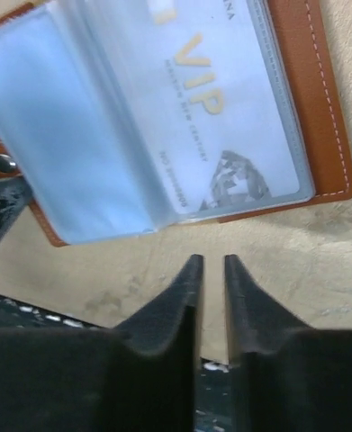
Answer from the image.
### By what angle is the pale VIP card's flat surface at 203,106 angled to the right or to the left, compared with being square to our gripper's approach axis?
left by 17 degrees

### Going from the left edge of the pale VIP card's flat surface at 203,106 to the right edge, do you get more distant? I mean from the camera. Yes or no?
no

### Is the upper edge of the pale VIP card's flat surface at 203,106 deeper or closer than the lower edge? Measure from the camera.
closer

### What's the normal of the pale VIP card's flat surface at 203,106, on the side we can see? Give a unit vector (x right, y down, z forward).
[-0.37, 0.47, -0.80]

